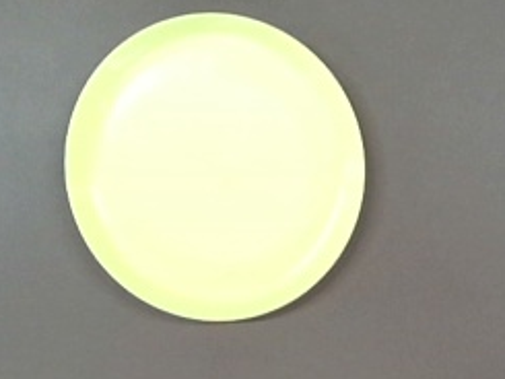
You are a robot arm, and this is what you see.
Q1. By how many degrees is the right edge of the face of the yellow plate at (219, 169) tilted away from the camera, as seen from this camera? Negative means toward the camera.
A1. -7

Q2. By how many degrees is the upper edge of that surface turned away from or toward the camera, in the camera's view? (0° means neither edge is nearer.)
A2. Away by 2 deg

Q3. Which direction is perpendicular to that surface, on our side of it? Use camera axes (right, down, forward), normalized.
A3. x=-0.08, y=-0.01, z=-1.00

